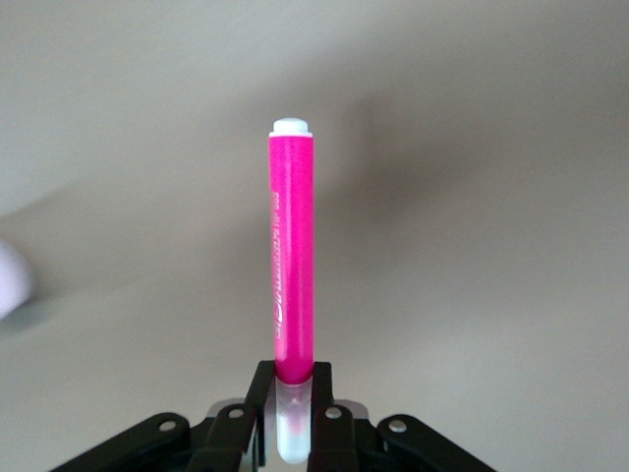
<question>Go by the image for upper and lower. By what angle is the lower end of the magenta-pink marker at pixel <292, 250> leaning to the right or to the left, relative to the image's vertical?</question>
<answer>Right by 1 degree.</answer>
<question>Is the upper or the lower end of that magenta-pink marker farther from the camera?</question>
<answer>Lower.</answer>
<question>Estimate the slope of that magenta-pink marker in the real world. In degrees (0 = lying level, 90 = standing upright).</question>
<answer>19 degrees.</answer>
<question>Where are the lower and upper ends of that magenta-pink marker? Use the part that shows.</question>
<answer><294, 384> and <290, 118></answer>
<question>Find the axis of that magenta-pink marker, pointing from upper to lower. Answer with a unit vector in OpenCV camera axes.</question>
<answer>[0.00, 0.98, 0.17]</answer>
